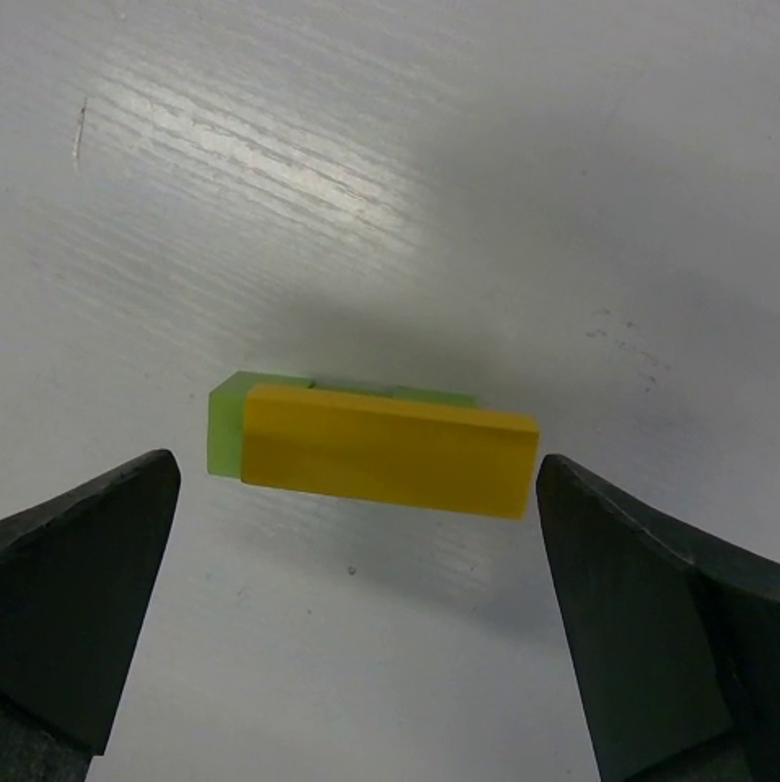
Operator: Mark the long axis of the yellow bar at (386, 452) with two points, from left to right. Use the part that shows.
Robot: (241, 430) and (534, 474)
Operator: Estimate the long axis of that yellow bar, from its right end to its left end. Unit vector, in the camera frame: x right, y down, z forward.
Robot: (-0.99, -0.14, 0.04)
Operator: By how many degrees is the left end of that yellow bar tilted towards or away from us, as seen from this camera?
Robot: away by 2 degrees
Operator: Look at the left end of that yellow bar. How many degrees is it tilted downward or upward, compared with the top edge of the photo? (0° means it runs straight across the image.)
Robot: up by 9 degrees
